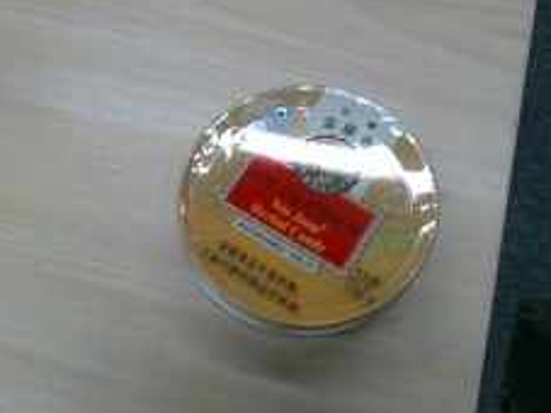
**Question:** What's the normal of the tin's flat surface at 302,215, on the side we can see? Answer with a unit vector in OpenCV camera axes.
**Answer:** (0.05, -0.37, -0.93)

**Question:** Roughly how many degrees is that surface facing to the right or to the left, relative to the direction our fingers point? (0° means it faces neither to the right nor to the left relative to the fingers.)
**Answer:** 6 deg left

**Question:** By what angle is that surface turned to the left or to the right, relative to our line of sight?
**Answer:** 6 deg right

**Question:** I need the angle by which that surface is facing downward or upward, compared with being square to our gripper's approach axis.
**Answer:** 32 deg up

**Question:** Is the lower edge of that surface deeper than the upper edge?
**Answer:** no

